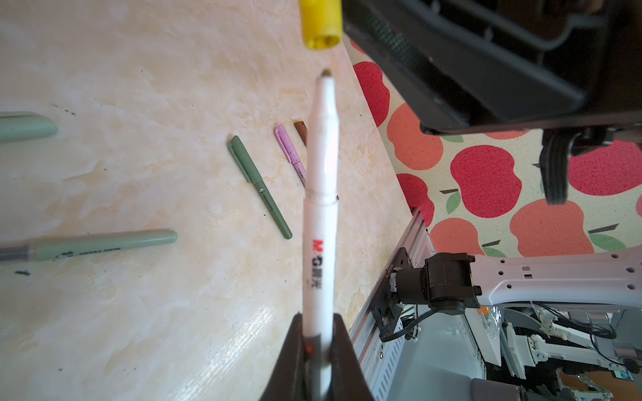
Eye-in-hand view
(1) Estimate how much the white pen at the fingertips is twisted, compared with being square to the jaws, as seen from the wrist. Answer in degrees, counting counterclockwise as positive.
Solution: -2
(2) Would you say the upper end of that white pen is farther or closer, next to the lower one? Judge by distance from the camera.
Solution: closer
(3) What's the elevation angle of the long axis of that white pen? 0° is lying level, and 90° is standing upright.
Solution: 26°
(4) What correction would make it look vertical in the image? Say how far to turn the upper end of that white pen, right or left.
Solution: turn it left by 2°
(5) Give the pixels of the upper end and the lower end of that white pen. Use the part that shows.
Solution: x=325, y=68 and x=314, y=400
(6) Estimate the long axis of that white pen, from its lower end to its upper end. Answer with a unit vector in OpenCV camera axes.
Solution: x=0.03, y=-0.97, z=-0.26
